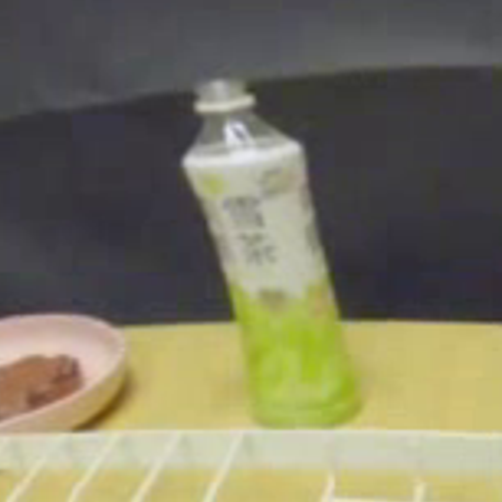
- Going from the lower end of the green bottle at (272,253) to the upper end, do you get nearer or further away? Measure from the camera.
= nearer
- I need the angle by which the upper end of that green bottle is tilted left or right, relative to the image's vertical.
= 16 degrees left
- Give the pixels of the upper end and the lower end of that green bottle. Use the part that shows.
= (214,83) and (315,429)
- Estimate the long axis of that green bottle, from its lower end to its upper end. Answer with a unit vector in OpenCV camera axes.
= x=-0.20, y=-0.97, z=-0.13
